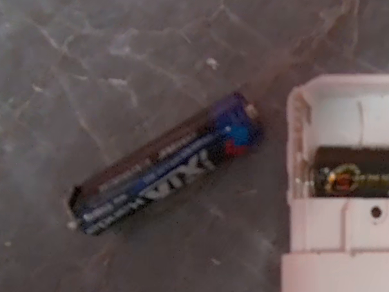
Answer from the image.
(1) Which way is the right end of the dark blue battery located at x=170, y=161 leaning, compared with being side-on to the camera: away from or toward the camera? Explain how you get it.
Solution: Ends: right x=257, y=110; left x=70, y=219
Axis, left to right (right, down, forward): x=0.79, y=-0.51, z=-0.34
Result: Toward.
